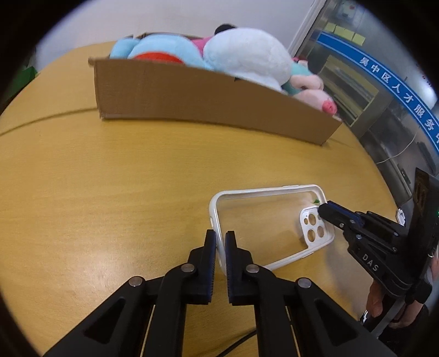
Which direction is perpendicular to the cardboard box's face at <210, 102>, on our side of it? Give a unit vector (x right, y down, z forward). [0.19, 0.85, -0.49]
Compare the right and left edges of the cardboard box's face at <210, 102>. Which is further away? right
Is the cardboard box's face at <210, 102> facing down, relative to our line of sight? yep
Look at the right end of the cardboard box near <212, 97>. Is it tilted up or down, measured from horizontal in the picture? down
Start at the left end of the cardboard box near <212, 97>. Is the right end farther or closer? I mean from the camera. farther
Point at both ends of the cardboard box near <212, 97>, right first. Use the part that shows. <335, 138> and <84, 92>
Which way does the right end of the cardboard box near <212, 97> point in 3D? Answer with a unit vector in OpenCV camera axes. [0.92, 0.02, 0.40]
